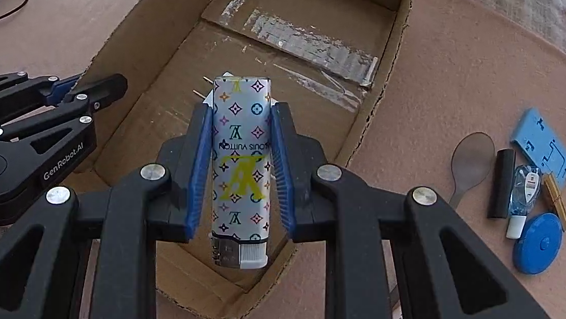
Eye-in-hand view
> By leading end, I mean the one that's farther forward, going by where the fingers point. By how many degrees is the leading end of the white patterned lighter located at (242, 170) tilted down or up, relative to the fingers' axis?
56° up.
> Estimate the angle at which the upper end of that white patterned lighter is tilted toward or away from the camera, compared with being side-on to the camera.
7° toward the camera.
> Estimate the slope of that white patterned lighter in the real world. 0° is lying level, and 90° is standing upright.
14°.
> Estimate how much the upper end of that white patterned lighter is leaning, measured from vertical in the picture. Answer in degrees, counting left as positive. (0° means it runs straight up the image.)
1
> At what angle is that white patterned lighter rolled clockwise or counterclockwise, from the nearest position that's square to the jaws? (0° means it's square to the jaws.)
1° counterclockwise.
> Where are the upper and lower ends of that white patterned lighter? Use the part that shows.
(241, 73) and (243, 265)
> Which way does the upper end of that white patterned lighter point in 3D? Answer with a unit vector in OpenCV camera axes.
x=-0.03, y=-1.00, z=-0.08
